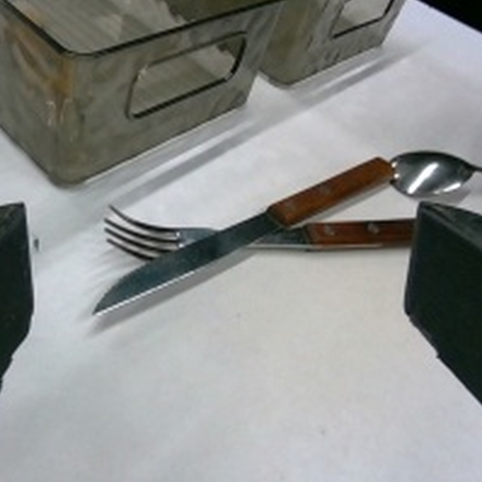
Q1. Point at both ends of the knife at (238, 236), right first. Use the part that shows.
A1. (390, 165) and (91, 305)

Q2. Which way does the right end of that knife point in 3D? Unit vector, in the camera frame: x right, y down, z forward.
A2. [0.74, -0.36, 0.56]

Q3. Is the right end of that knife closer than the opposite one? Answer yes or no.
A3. no

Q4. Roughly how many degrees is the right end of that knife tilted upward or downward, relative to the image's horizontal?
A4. 25 degrees up

